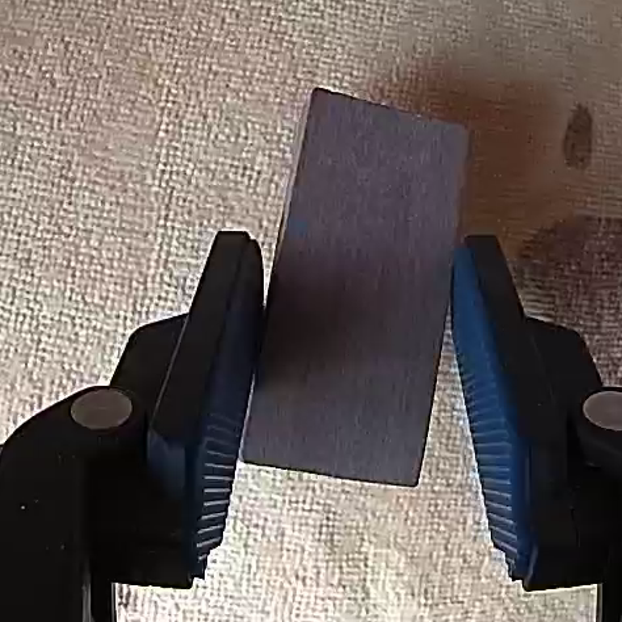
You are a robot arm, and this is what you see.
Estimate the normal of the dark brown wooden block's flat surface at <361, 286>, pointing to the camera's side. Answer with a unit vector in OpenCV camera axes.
(0.18, -0.03, -0.98)

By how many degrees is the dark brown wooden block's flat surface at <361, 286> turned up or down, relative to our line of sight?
3 deg up

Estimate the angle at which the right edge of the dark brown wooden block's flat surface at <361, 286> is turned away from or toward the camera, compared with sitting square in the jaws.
12 deg away

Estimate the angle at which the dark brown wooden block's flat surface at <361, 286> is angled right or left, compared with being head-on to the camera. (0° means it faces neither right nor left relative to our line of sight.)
14 deg right

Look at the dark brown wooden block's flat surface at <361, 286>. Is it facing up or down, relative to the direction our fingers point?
up

